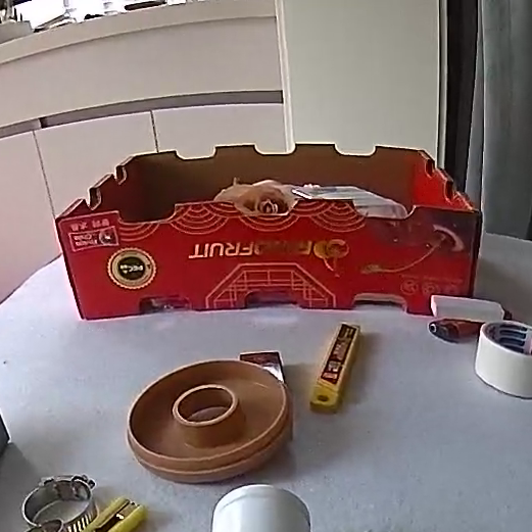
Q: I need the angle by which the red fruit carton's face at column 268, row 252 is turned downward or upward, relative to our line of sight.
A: Downward by 21°
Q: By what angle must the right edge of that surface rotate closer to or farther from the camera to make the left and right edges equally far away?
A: Turn it farther from the camera by 3°
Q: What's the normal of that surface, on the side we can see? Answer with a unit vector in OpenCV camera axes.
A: [-0.05, 0.37, -0.93]
